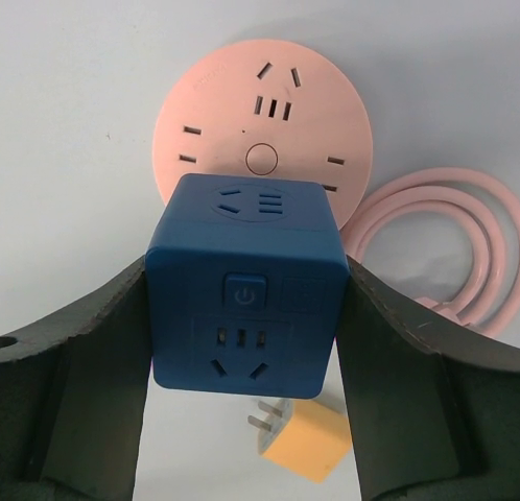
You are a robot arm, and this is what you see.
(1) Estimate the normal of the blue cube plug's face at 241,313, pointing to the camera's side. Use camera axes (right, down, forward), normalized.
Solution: (-0.01, 0.43, -0.90)
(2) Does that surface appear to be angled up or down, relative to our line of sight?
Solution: down
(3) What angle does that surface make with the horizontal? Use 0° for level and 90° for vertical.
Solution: 10 degrees
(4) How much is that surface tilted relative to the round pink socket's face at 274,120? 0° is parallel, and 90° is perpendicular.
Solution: 10 degrees
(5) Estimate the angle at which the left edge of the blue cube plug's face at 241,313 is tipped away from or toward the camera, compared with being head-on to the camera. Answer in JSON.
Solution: {"direction": "away", "degrees": 3}
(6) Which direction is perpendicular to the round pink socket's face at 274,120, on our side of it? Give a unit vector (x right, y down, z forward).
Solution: (0.02, 0.26, -0.96)
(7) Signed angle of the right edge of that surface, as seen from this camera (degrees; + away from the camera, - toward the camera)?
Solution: 3
